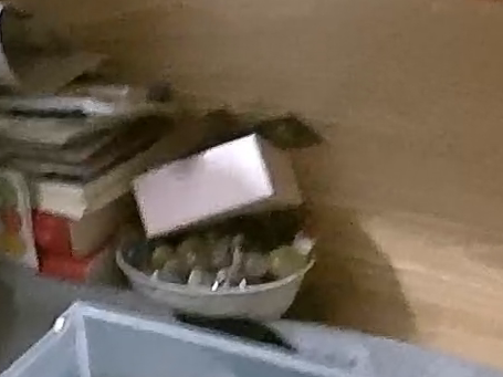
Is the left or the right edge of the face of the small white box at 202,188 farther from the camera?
The left edge.
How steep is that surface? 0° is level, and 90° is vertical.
73 degrees.
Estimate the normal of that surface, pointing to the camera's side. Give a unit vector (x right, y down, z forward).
(-0.29, 0.01, -0.96)
